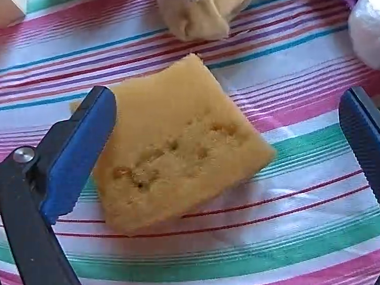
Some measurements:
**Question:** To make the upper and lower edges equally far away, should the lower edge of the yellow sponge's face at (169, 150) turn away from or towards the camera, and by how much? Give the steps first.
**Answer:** Normal (right, down, forward): [-0.18, -0.10, -0.98]
Result: Turn it 5 degrees away from the camera

